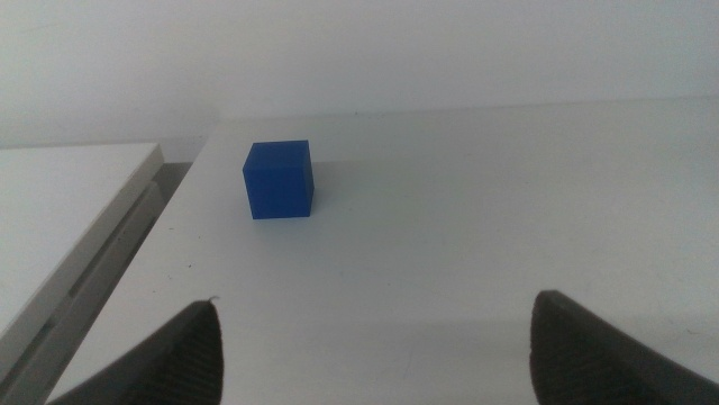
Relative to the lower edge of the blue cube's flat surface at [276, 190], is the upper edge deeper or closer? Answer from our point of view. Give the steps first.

Normal (right, down, forward): x=0.03, y=0.63, z=-0.78
Result: Closer.

